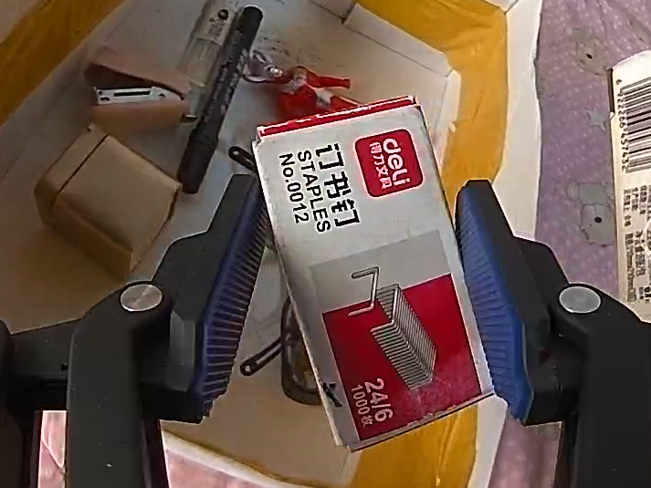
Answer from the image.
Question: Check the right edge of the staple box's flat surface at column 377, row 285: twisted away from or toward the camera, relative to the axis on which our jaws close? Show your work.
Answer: Normal (right, down, forward): (0.19, 0.02, -0.98)
Line between the fingertips: (1.00, 0.01, -0.04)
Result: away from the camera

